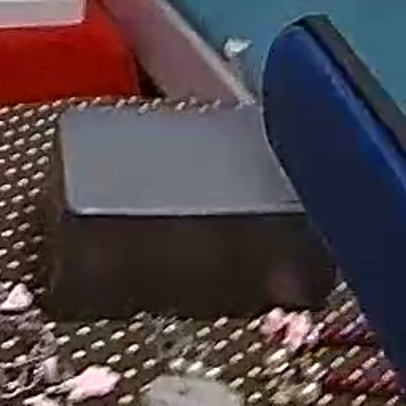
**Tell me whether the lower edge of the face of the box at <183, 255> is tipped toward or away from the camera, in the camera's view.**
away

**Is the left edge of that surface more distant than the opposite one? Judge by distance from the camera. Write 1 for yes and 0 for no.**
0

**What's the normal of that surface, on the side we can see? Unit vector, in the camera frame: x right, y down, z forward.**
x=0.19, y=0.58, z=-0.79

